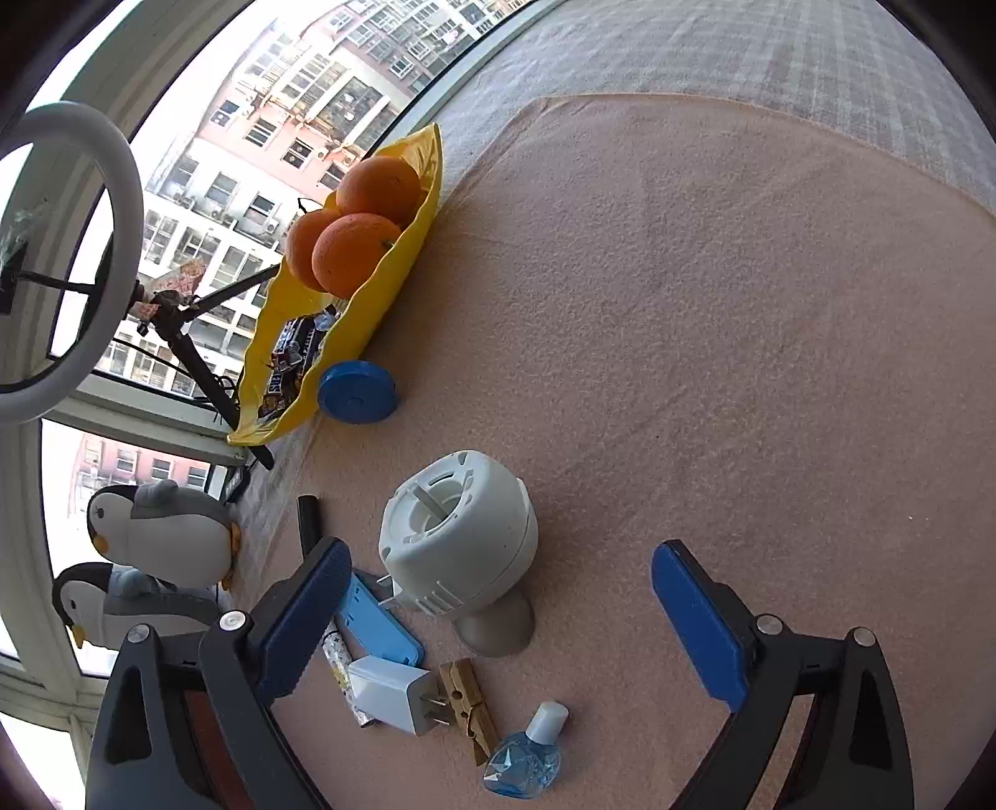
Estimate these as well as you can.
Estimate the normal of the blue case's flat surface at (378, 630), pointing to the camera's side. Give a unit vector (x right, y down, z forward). [-0.56, -0.21, -0.80]
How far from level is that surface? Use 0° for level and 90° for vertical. 4°.
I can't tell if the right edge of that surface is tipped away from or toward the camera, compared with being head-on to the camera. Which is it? Toward the camera.
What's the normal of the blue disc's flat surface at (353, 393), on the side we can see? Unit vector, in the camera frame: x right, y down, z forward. [0.16, 0.75, -0.64]
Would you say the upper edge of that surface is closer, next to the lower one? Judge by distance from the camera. Yes.
